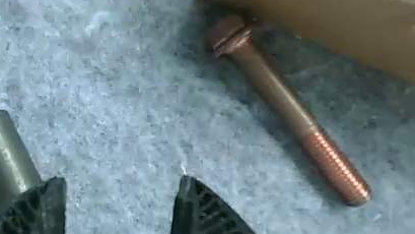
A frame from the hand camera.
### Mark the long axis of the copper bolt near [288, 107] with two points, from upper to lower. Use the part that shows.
[219, 21] and [365, 203]

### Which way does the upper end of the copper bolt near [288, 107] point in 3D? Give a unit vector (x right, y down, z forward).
x=-0.60, y=-0.80, z=-0.05

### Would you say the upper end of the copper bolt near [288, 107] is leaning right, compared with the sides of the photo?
no

